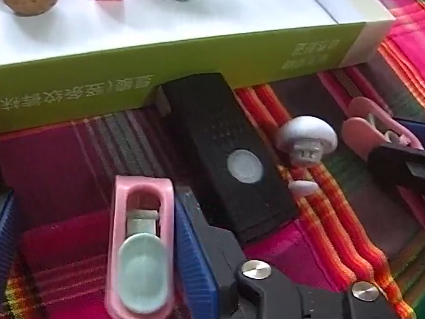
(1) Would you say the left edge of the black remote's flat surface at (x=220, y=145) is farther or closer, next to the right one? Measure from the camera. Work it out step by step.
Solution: Normal (right, down, forward): (0.31, -0.51, -0.80)
Result: closer
